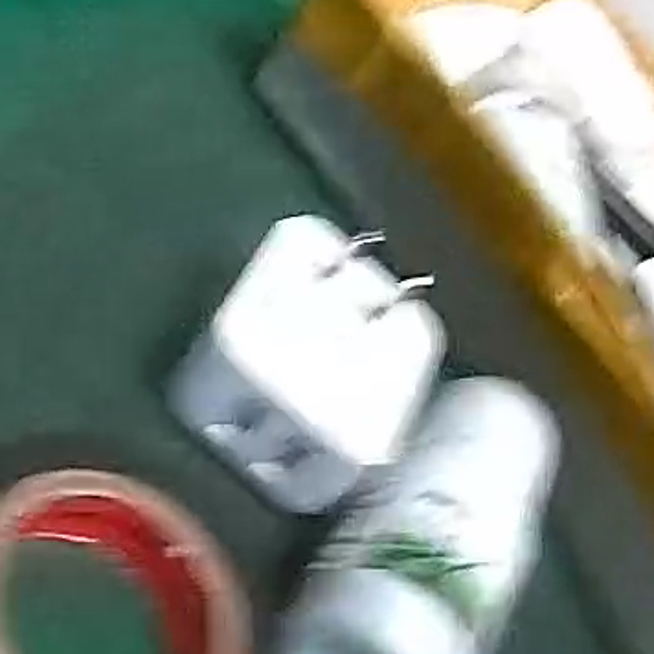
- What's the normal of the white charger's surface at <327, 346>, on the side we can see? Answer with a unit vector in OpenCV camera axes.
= (0.56, -0.55, -0.61)
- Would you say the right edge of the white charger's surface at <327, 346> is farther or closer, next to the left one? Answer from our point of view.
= Farther.
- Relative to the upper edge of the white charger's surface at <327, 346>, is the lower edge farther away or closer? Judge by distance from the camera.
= Closer.
